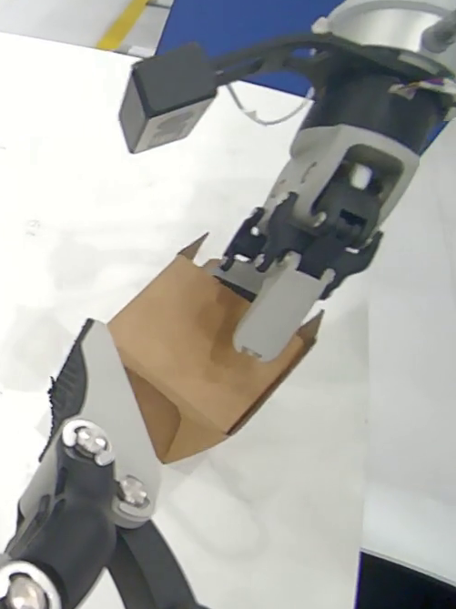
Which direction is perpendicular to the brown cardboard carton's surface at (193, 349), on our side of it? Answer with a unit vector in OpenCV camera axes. x=0.42, y=-0.48, z=-0.77
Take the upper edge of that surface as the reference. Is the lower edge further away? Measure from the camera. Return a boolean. False
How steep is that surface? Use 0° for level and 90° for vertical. 10 degrees
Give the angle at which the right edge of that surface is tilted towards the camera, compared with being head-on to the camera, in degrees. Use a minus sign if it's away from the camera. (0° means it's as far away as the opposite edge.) -25
